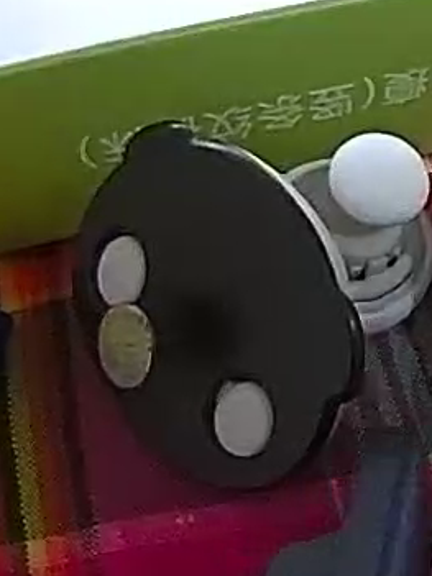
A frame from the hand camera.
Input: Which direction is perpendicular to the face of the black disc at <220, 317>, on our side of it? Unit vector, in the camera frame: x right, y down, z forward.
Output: [-0.60, 0.00, -0.80]
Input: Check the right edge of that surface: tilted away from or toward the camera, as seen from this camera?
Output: toward
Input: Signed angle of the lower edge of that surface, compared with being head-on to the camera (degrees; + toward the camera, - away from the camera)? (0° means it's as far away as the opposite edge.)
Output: -2
